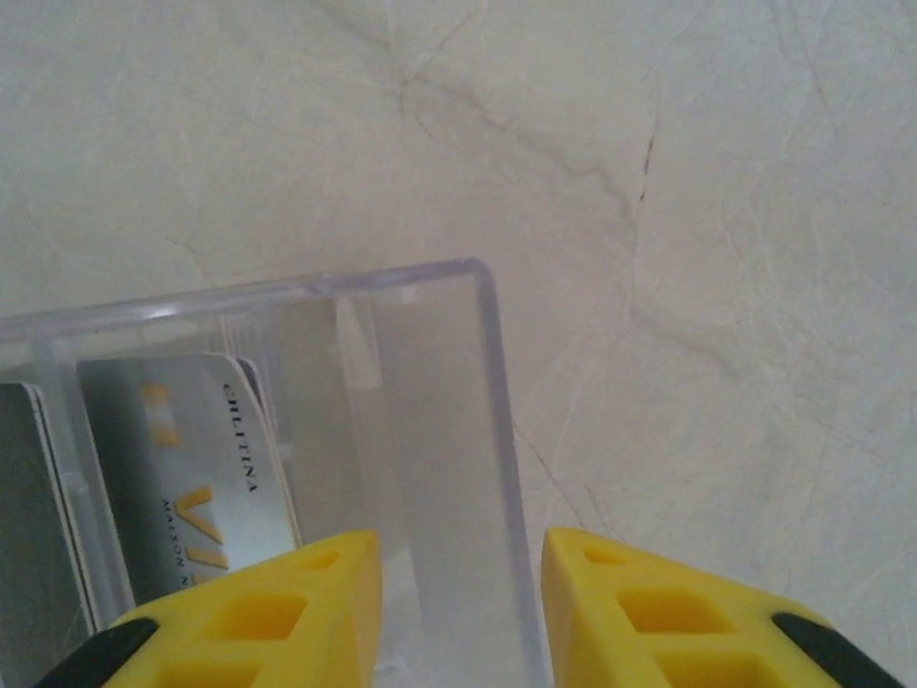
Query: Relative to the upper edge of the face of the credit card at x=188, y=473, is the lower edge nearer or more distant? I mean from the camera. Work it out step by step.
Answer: Normal (right, down, forward): [-0.28, 0.09, -0.95]
Result: more distant
